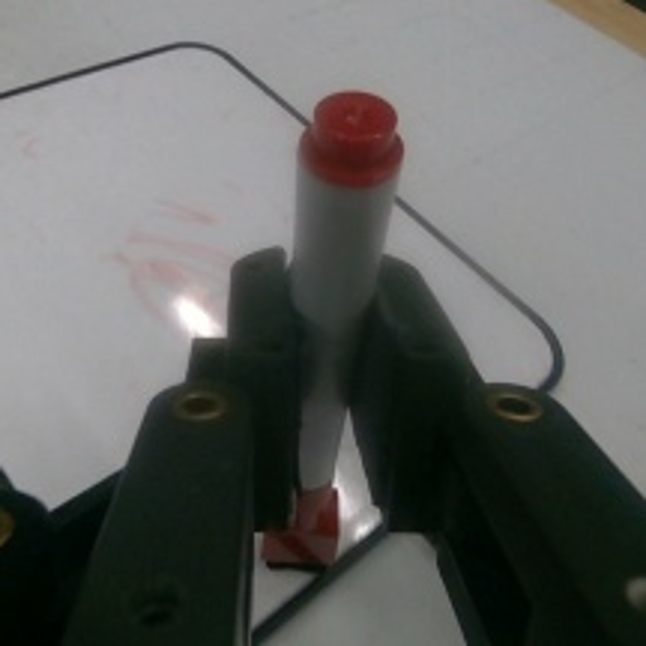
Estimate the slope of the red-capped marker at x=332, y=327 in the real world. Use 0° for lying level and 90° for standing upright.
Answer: 77°
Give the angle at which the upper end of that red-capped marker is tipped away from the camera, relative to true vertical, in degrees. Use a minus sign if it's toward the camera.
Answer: 6
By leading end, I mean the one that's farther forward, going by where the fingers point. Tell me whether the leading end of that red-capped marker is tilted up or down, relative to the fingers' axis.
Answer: Down
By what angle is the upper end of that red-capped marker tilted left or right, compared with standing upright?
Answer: Left by 11°
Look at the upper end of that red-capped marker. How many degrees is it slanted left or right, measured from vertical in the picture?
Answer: Right by 6°
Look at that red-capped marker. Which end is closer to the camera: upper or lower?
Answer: Upper
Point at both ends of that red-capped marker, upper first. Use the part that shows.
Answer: x=356, y=92 and x=306, y=569
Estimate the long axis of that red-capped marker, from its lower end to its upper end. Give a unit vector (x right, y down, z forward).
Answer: (0.07, -0.73, -0.68)
